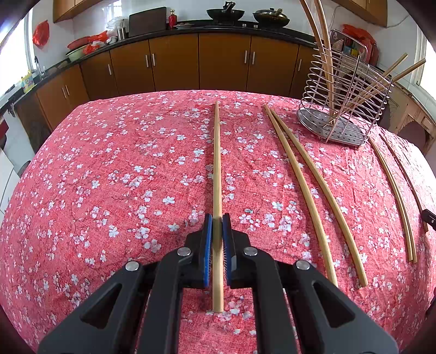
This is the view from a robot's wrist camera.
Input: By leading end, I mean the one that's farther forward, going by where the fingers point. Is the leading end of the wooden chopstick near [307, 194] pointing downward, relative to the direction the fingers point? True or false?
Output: false
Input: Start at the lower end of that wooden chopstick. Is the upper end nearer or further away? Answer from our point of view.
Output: further away
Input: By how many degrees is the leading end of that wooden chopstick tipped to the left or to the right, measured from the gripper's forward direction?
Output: to the left by 3°
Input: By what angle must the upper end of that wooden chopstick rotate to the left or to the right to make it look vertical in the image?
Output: turn it to the right by 21°
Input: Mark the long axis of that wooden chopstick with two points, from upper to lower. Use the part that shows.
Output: [263, 105] and [332, 288]
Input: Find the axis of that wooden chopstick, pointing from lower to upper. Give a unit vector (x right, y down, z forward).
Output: x=-0.05, y=-0.77, z=0.64
